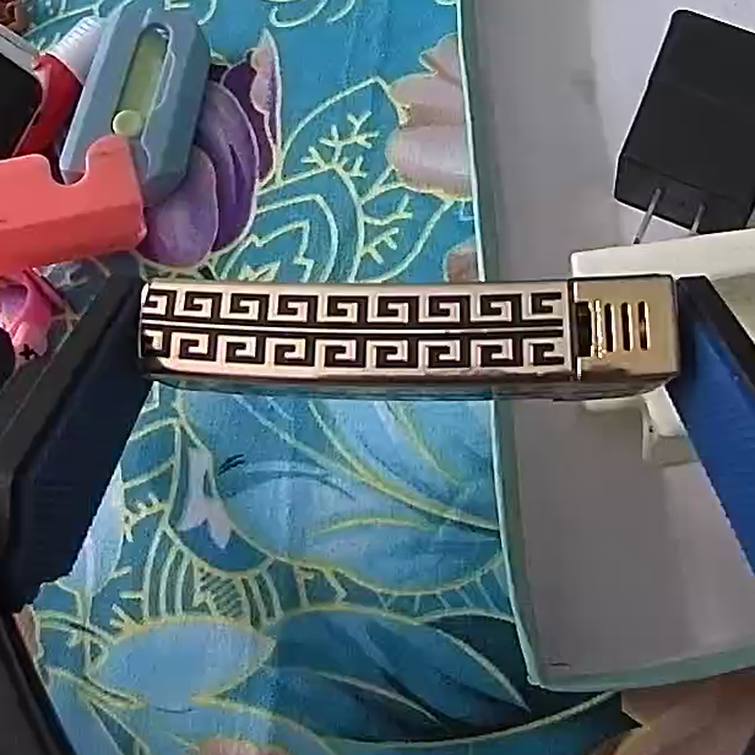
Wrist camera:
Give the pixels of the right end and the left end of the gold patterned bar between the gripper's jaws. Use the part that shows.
(677, 334) and (140, 327)

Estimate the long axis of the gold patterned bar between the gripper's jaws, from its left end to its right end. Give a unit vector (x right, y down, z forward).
(1.00, 0.02, -0.09)

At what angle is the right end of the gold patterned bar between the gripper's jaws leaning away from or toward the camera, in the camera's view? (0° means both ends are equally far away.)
Toward by 3°.

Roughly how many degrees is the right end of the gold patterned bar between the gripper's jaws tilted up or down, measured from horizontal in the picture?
Down by 1°.

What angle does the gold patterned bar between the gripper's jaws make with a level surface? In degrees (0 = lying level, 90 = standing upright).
5°.

